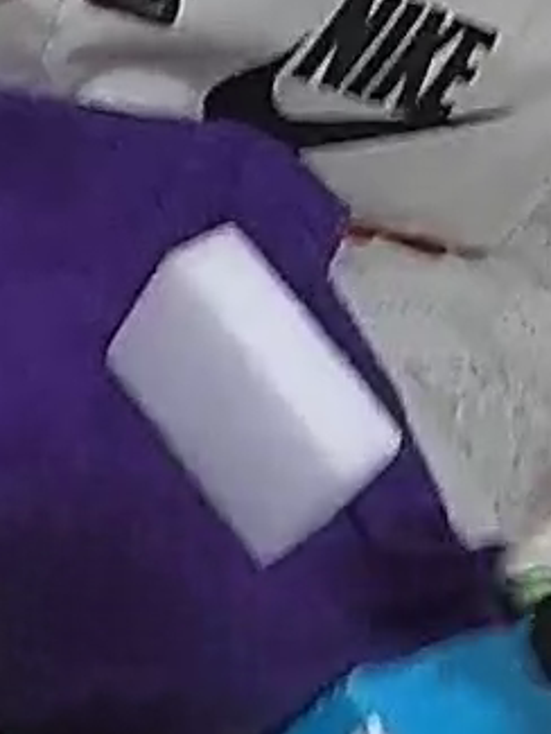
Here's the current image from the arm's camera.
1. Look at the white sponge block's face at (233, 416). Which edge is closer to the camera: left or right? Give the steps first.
Normal (right, down, forward): x=-0.54, y=0.24, z=-0.80
Result: Right
